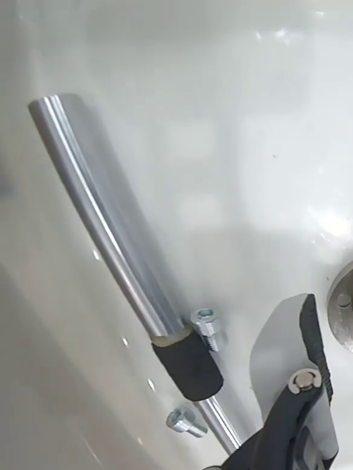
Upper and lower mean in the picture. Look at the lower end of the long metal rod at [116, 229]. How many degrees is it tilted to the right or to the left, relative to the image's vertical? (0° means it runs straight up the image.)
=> 22 degrees to the right.
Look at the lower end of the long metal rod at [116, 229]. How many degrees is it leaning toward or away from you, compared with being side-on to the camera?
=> 8 degrees toward me.
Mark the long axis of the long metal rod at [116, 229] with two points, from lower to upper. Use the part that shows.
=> [164, 338] and [67, 93]
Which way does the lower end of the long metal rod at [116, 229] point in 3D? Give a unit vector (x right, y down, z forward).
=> x=0.28, y=0.96, z=-0.08
